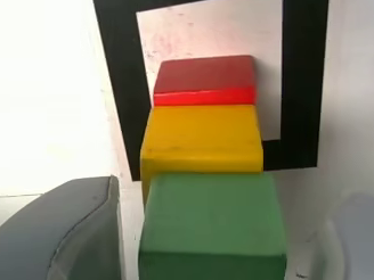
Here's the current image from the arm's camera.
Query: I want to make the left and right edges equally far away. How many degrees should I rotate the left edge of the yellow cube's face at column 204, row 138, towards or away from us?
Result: Turn it towards us by 1 degree
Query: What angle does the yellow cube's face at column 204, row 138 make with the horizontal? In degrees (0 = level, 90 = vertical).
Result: 88 degrees
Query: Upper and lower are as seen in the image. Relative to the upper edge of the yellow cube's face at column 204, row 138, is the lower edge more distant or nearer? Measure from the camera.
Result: Nearer
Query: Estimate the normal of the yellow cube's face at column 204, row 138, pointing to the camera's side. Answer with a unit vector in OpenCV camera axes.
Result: (-0.03, -0.87, -0.50)
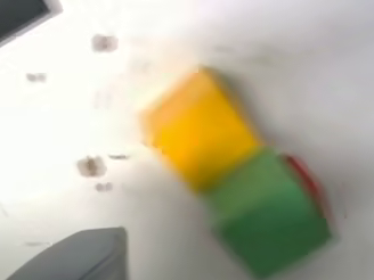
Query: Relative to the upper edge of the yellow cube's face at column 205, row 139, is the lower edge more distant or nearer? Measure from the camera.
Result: More distant
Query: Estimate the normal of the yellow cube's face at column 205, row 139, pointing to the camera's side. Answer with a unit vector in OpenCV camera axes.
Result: (0.16, 0.30, -0.94)
